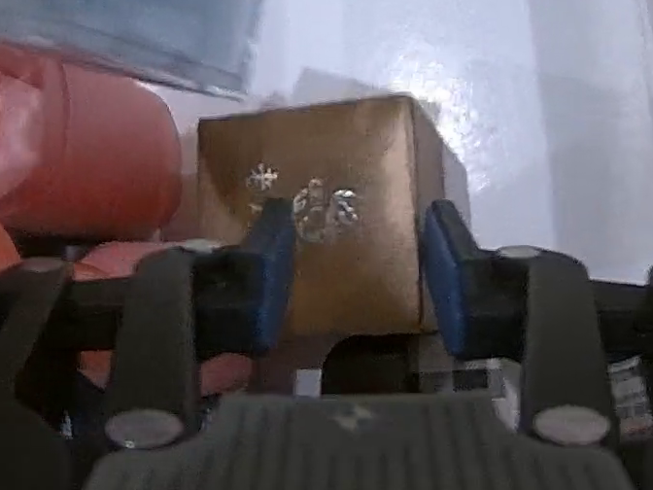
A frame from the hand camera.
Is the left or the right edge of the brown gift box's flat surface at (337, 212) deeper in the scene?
Left
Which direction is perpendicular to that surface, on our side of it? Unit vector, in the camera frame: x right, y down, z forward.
x=-0.26, y=0.01, z=-0.96
